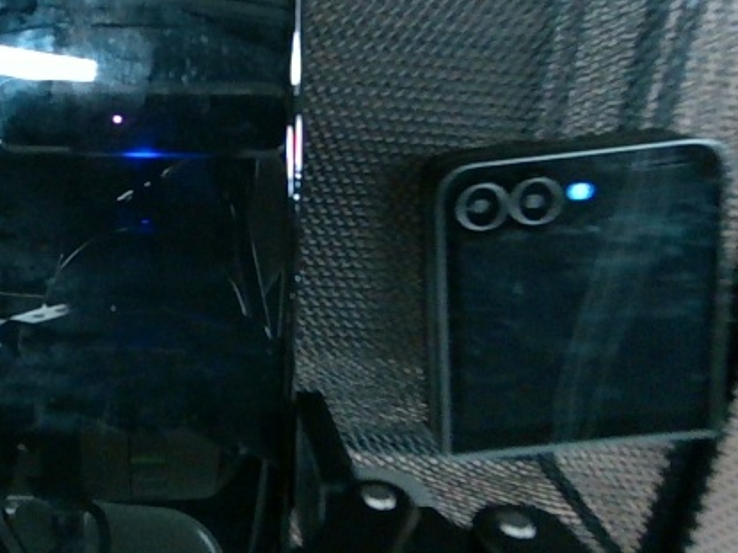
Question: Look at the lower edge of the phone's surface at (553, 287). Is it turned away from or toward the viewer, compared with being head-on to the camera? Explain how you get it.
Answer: Normal (right, down, forward): [0.24, 0.36, -0.90]
Result: away

